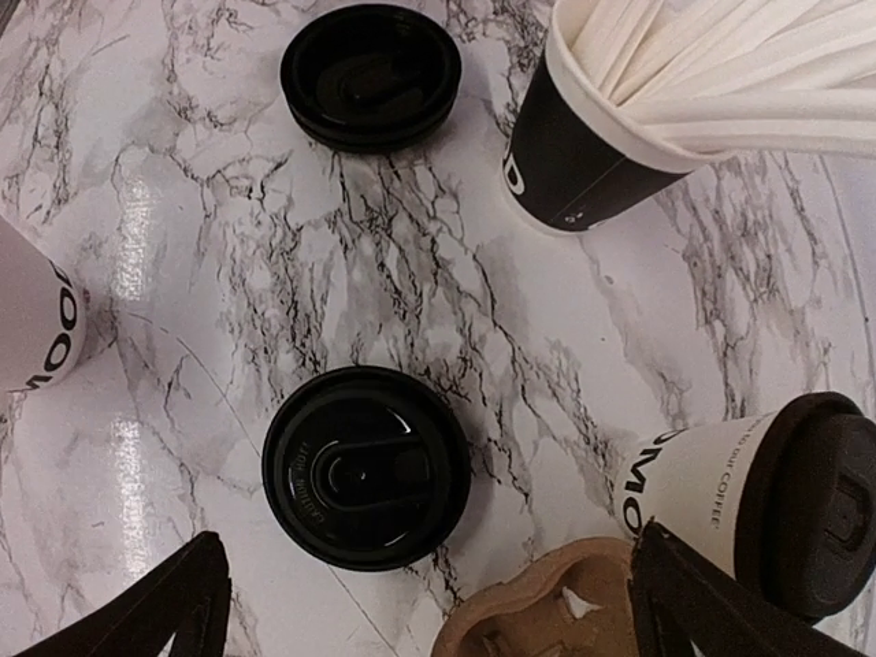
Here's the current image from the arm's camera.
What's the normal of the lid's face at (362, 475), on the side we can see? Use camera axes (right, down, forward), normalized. (0.21, -0.10, -0.97)
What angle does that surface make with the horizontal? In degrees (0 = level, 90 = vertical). 6 degrees
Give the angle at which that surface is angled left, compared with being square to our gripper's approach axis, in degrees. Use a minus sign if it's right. -13
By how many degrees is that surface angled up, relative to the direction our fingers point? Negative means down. 32
